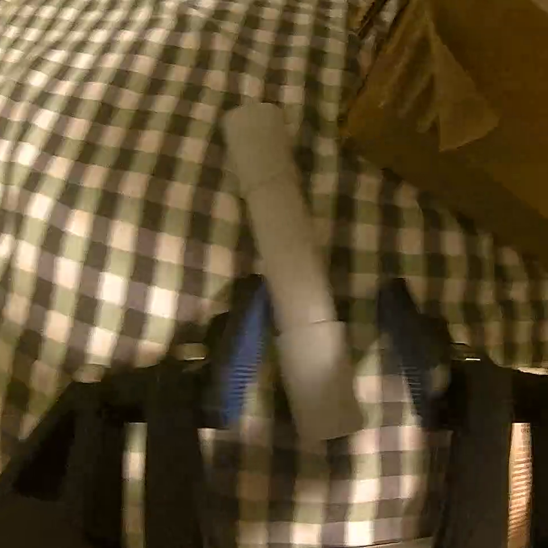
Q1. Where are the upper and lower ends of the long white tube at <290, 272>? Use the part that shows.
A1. <253, 103> and <336, 437>

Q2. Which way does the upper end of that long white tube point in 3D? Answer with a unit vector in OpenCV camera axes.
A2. x=-0.22, y=-0.96, z=0.20

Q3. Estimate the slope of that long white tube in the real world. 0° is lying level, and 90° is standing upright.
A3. 0°

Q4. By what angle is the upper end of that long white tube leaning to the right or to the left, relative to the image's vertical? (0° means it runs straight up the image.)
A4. 14° to the left

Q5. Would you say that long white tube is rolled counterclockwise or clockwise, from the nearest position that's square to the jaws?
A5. counterclockwise

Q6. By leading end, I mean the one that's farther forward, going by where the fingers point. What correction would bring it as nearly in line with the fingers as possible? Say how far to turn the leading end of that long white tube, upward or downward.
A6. turn it 52° downward

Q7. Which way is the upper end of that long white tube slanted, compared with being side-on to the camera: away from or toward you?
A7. away from me

